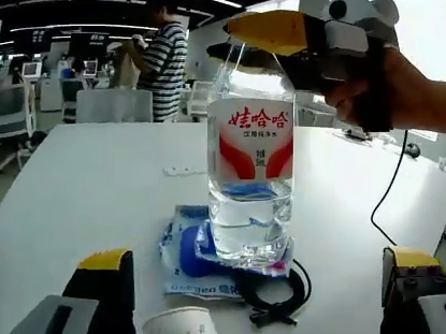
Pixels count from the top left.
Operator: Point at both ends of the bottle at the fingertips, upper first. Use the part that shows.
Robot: (255, 45) and (248, 268)
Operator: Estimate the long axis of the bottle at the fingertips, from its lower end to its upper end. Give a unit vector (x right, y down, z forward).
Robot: (0.02, -0.99, -0.11)
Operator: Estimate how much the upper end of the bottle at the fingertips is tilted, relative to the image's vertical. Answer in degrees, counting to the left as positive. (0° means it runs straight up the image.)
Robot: -2
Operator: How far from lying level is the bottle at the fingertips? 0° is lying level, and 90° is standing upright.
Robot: 73 degrees.
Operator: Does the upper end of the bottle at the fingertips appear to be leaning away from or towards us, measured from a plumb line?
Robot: Away.
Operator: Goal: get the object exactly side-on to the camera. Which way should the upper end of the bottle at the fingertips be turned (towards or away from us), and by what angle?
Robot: Turn it away from us by 5 degrees.
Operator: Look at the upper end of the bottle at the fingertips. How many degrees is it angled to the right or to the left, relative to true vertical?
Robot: Left by 8 degrees.
